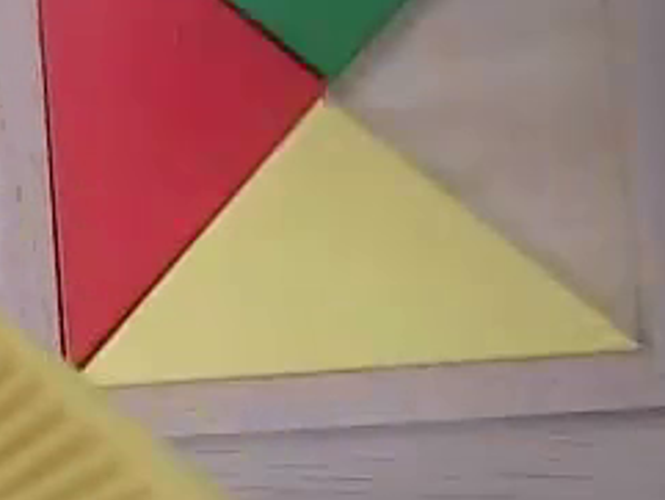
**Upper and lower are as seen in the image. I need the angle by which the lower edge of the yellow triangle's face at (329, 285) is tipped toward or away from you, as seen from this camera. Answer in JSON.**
{"direction": "away", "degrees": 10}

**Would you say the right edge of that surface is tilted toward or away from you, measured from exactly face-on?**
Away

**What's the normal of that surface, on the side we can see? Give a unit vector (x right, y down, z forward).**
[0.19, 0.14, -0.97]

